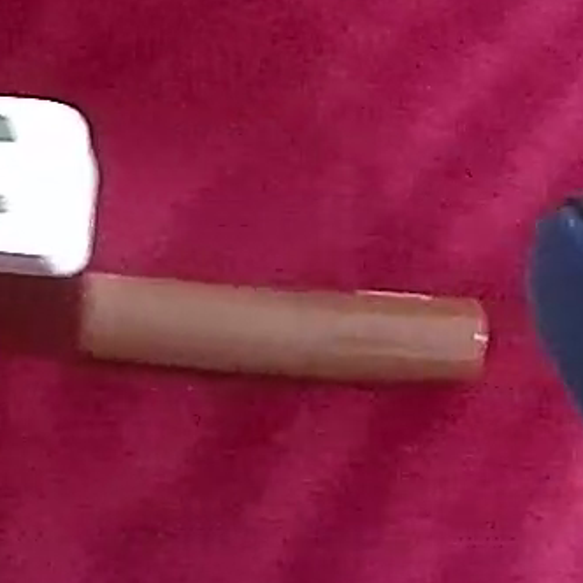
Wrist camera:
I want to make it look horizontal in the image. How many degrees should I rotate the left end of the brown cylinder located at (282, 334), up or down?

Turn it 4° down

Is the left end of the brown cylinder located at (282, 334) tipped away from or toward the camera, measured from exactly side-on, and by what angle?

6° toward

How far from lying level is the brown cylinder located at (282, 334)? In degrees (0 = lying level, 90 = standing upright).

1°

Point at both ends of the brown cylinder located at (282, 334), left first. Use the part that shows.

(79, 313) and (486, 344)

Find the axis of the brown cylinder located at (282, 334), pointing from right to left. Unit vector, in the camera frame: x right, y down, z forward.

[-0.99, -0.09, -0.11]

